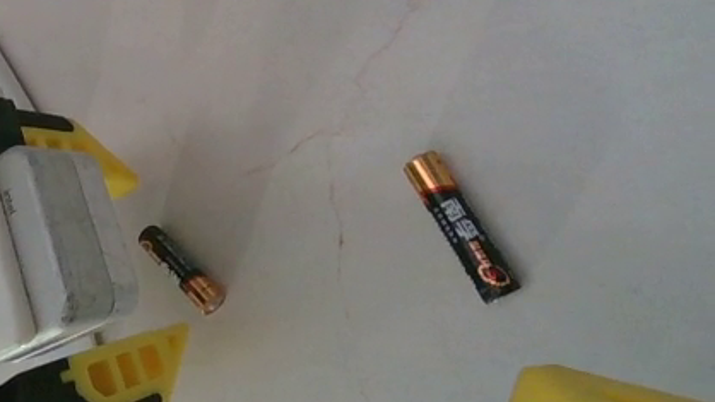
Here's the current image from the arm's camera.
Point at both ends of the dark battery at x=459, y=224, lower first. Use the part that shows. x=504, y=295 and x=416, y=156
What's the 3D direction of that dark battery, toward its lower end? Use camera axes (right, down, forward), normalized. [0.47, 0.85, -0.22]
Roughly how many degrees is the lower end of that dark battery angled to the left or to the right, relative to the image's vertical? 32 degrees right
